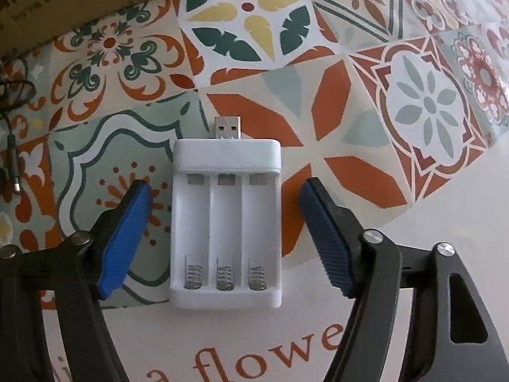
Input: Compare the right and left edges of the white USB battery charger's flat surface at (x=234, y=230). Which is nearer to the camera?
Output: the right edge
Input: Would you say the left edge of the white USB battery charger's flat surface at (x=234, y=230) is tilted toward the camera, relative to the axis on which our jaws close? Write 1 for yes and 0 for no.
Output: 0
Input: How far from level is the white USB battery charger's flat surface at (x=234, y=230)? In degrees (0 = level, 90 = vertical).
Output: 11 degrees
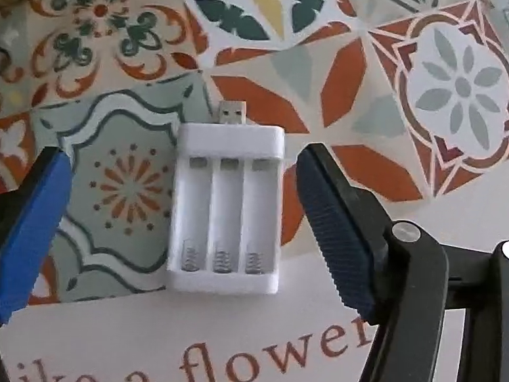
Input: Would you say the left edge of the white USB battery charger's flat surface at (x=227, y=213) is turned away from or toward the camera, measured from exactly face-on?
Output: away from the camera
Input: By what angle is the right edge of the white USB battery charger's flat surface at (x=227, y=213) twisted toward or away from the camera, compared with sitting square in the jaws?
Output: 18 degrees toward the camera
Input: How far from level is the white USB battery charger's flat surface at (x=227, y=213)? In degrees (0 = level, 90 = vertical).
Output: 13 degrees
